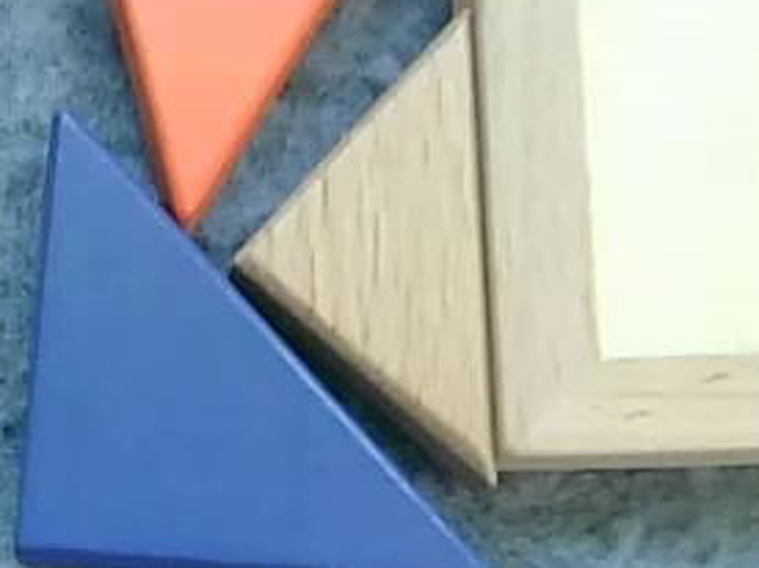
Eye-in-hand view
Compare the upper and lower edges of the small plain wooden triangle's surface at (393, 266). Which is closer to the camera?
lower

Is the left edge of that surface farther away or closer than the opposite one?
closer

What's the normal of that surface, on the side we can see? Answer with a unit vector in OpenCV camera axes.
[0.24, -0.31, -0.92]

